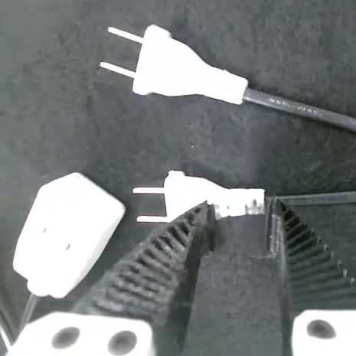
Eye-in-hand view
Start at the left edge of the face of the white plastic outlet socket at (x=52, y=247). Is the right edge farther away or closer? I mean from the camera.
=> Closer.
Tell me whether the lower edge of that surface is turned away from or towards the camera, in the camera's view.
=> Away from the camera.
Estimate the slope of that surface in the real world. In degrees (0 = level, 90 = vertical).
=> 3°.
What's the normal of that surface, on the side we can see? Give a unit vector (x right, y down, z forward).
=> x=-0.35, y=0.26, z=-0.90
